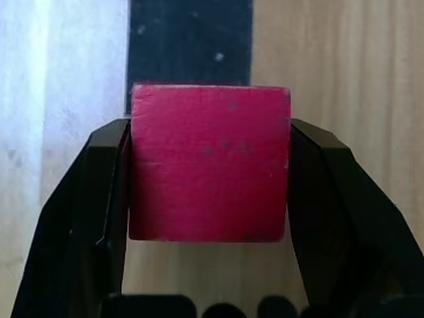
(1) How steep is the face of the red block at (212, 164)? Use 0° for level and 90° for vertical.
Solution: 2 degrees
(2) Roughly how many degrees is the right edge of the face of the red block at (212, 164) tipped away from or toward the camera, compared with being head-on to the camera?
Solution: away from the camera by 6 degrees
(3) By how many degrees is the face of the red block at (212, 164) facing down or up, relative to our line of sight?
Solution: down by 7 degrees
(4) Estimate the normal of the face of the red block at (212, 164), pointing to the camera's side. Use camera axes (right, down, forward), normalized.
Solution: [0.10, 0.11, -0.99]
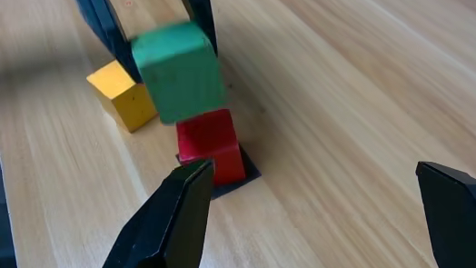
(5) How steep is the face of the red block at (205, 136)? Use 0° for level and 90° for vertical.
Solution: 2 degrees
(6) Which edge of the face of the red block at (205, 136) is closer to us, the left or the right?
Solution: the right edge
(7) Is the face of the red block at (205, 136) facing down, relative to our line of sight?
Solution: no
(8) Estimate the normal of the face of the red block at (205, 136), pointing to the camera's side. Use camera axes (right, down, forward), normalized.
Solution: [-0.13, -0.60, -0.79]
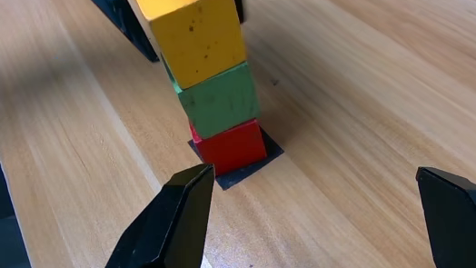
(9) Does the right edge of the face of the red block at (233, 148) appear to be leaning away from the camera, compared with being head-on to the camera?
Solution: yes
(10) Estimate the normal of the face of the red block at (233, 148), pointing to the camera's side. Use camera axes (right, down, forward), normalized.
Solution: [0.28, 0.68, -0.68]
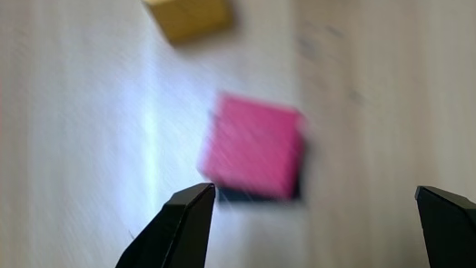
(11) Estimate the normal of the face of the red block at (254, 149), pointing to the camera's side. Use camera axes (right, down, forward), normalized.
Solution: [-0.13, -0.25, -0.96]
